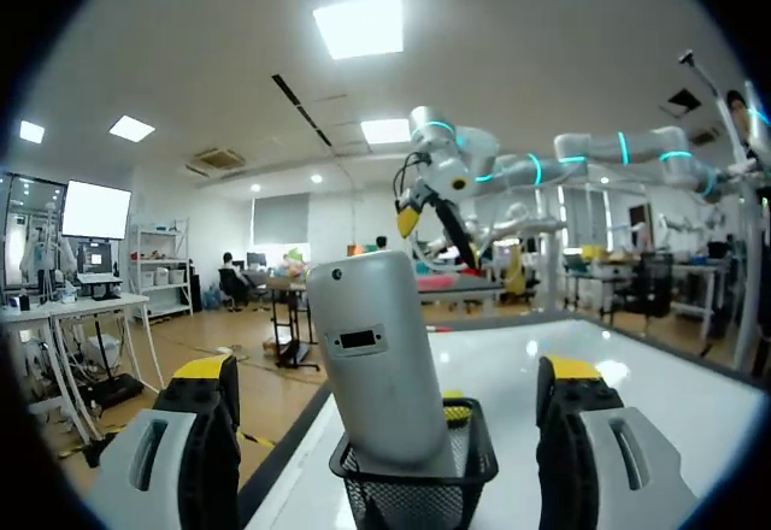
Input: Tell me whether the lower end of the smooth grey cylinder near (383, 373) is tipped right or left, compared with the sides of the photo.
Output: right
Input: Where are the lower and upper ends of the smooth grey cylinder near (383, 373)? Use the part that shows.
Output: (412, 487) and (359, 255)
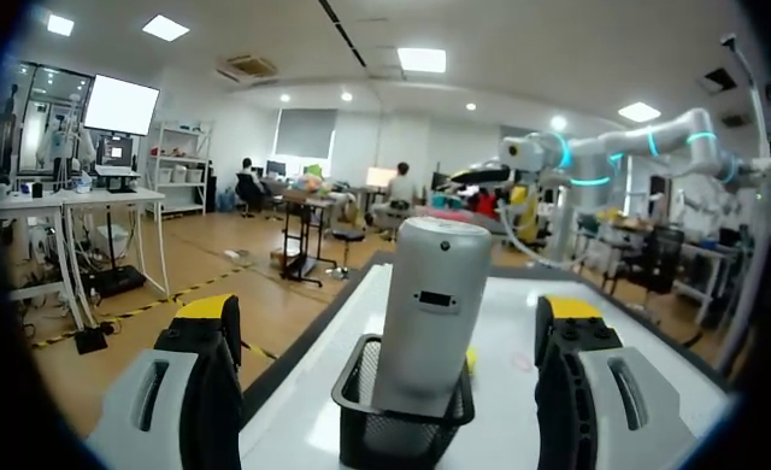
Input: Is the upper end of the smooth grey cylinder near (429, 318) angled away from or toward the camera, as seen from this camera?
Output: toward
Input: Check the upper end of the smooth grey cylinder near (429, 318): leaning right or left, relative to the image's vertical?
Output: right
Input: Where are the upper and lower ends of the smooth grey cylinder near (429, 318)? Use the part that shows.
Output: (446, 219) and (406, 413)
